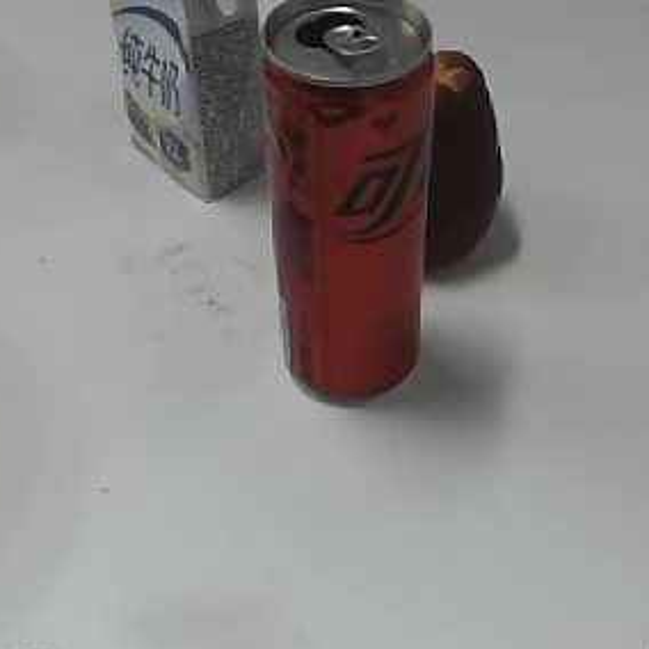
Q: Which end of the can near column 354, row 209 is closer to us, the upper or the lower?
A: upper
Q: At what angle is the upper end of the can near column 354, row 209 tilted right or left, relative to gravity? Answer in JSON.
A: {"direction": "right", "degrees": 2}
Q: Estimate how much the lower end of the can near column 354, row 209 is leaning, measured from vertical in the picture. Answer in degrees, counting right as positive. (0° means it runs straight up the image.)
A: -1
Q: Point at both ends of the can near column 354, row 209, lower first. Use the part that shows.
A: column 352, row 398 and column 356, row 1
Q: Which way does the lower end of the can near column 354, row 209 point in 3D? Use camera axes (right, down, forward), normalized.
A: (0.01, 0.74, 0.68)
